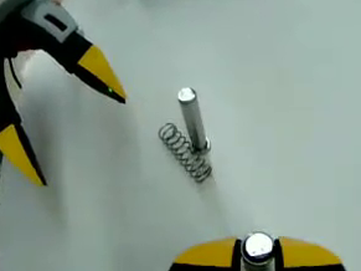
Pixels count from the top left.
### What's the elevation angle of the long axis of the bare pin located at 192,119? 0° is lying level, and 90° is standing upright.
89 deg

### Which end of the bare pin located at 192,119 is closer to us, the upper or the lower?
upper

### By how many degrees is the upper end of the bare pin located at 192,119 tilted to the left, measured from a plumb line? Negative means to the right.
0

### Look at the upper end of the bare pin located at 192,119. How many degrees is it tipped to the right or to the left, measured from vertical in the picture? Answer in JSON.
{"direction": "left", "degrees": 15}

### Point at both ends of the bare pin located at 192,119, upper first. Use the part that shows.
184,87 and 201,151

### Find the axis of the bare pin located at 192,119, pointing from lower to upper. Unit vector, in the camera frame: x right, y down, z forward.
[-0.20, -0.58, -0.79]

